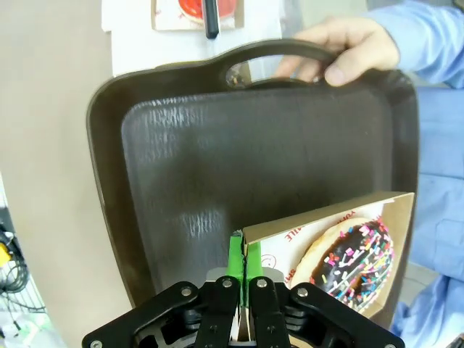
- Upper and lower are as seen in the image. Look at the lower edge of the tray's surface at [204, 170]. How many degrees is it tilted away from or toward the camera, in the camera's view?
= Away from the camera by 6 deg.
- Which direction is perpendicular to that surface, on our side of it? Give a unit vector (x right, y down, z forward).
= (0.21, 0.11, -0.97)
